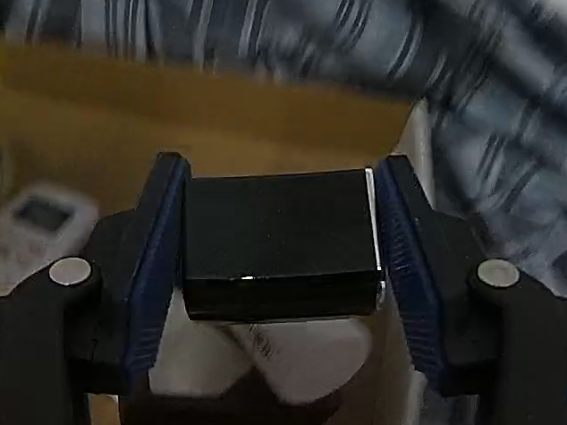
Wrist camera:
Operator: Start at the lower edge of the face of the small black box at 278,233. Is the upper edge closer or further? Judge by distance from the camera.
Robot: Further
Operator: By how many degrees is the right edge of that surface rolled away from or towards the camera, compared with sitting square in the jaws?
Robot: Away by 1°
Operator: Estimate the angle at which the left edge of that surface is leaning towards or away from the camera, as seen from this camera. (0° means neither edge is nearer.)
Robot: Towards by 2°
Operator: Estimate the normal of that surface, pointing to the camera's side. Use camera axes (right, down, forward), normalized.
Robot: (0.04, -0.41, -0.91)
